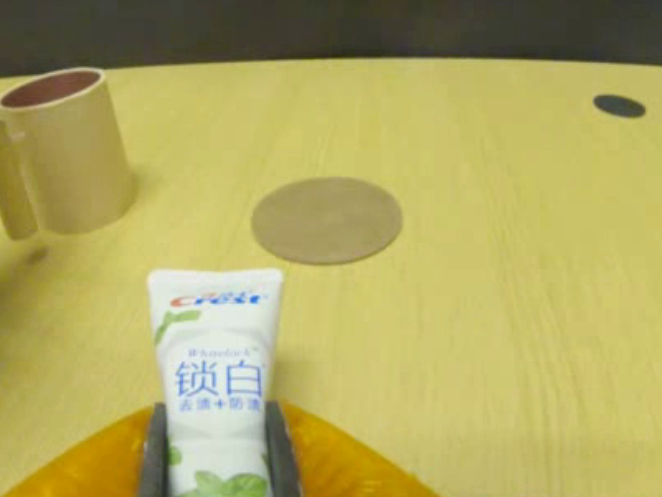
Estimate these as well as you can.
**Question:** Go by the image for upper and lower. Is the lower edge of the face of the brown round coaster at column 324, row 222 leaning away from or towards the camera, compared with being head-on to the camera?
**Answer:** Towards

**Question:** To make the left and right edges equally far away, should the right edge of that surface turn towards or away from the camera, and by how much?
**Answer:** Turn it away from the camera by 4 degrees

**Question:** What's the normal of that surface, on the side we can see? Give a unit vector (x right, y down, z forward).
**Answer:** (-0.03, -0.74, -0.67)

